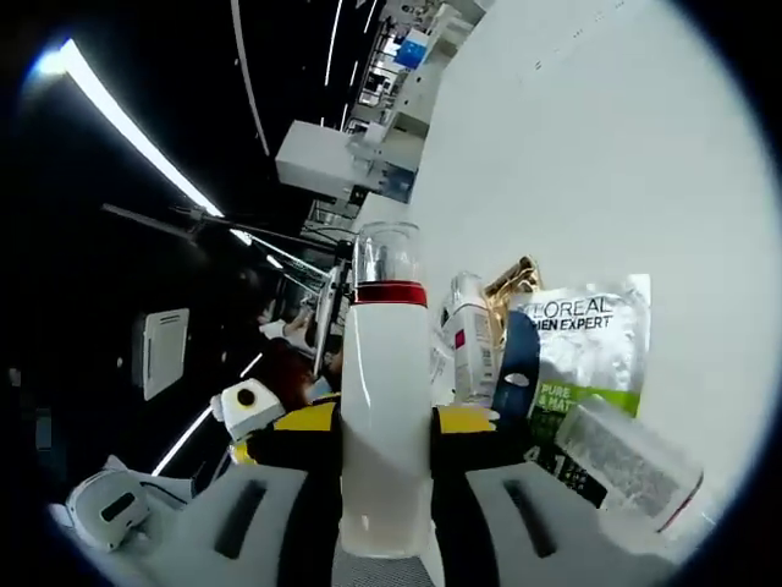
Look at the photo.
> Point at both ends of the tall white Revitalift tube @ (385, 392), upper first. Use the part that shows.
(390, 222) and (380, 557)
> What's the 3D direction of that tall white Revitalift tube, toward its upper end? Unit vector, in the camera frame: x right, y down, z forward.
x=0.02, y=-0.96, z=0.28
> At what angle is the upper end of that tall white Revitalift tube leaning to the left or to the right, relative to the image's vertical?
2° right
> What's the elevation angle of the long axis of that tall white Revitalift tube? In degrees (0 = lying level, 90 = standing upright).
9°
